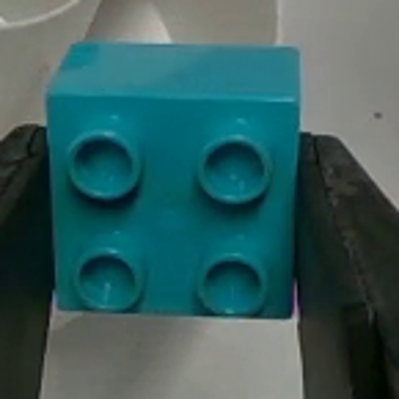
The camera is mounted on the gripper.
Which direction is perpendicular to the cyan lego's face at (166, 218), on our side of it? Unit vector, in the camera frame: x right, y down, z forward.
x=-0.07, y=0.39, z=-0.92
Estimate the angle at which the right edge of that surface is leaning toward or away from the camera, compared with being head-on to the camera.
6° toward
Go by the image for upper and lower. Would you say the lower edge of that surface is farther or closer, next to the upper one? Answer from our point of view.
farther
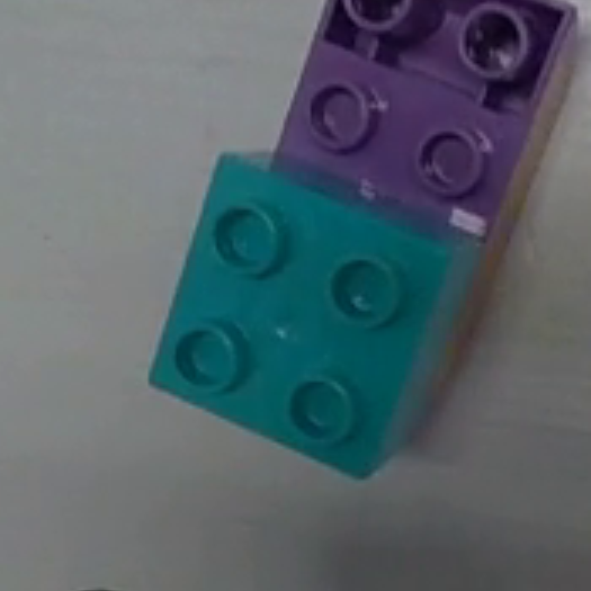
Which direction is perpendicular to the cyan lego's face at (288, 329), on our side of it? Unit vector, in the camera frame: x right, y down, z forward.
x=-0.32, y=0.14, z=-0.94
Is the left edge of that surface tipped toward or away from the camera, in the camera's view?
away
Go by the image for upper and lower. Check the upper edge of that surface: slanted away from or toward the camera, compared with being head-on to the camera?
toward
